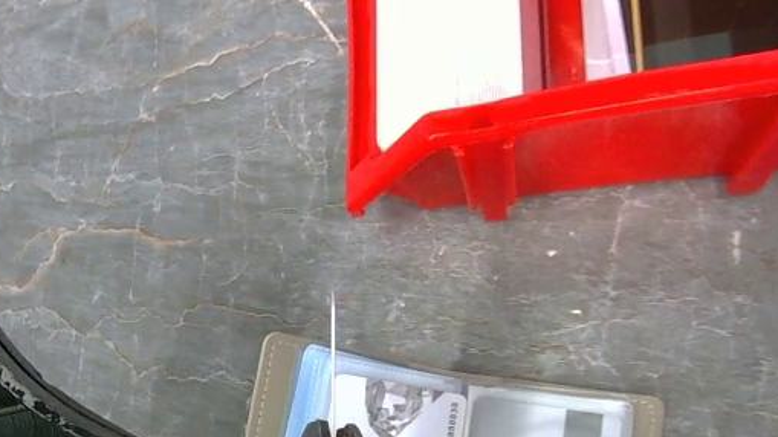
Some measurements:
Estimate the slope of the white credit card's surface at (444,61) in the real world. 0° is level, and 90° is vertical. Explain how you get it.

Normal (right, down, forward): [-0.17, -0.37, -0.91]
Up: [-0.22, -0.36, -0.91]
Result: 3°

